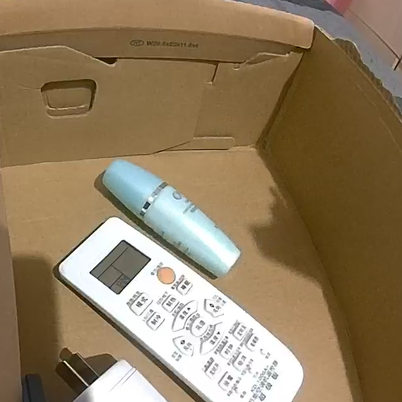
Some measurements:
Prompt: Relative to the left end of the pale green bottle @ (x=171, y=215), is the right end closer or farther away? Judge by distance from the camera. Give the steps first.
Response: Ends: right (x=230, y=269); left (x=108, y=165)
Axis, left to right (right, down, forward): x=0.78, y=0.61, z=-0.15
Result: closer

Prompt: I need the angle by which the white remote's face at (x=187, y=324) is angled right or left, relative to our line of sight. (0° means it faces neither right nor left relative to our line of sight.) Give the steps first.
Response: Normal (right, down, forward): x=0.23, y=-0.66, z=-0.71
Result: right by 16 deg

